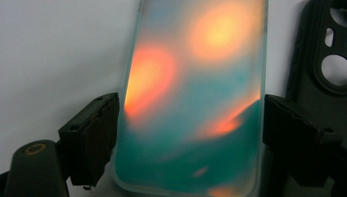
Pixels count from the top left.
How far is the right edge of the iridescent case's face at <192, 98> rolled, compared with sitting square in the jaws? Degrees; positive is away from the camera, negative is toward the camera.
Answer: -1
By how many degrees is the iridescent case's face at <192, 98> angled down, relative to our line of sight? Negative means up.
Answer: -12
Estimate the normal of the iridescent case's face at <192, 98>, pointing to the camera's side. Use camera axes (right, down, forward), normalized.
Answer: (-0.02, -0.21, -0.98)
